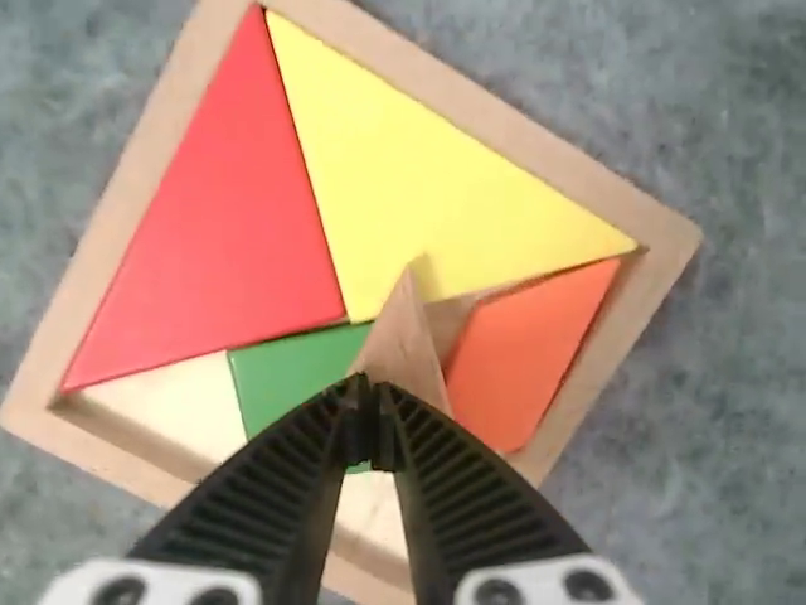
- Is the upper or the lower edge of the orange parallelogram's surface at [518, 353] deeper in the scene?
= lower
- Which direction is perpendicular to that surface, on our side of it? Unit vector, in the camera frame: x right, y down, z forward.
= (0.02, 0.19, -0.98)
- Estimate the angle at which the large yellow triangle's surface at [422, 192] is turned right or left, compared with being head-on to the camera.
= right by 3°
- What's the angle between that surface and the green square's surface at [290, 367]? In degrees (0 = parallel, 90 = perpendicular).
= 1°
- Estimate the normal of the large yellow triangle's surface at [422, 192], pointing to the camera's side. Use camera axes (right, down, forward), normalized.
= (0.02, 0.18, -0.98)
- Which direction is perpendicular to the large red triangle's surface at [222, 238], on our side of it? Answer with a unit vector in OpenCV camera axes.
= (0.02, 0.19, -0.98)
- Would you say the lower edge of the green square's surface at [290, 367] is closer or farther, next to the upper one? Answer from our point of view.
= farther
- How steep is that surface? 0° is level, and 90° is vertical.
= 1°
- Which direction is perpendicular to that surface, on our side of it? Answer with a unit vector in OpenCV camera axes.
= (0.01, 0.19, -0.98)
